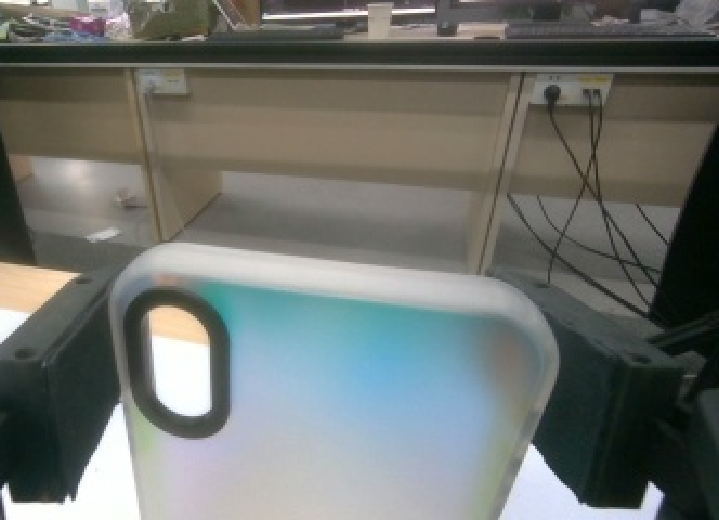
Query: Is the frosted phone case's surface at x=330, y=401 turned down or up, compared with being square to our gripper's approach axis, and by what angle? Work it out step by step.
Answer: Normal (right, down, forward): x=0.04, y=0.38, z=-0.92
Fingers: x=-0.20, y=-0.31, z=0.93
Result: down by 5 deg
